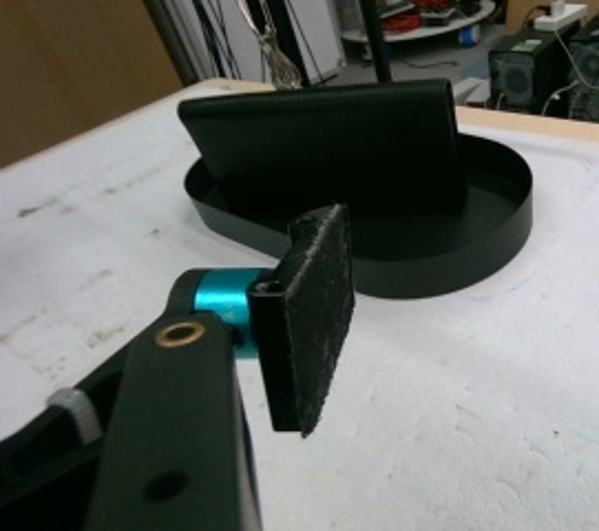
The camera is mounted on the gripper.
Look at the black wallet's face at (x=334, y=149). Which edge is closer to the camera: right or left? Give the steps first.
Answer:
Normal (right, down, forward): [-0.36, 0.67, -0.65]
Result: right
